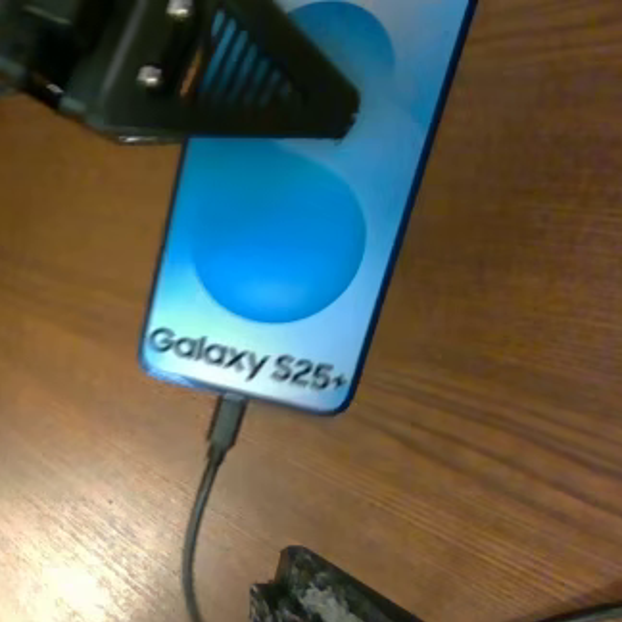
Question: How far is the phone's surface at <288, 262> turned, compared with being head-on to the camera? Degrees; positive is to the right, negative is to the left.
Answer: 1

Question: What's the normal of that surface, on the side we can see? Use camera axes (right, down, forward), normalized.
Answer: x=0.05, y=0.07, z=-1.00

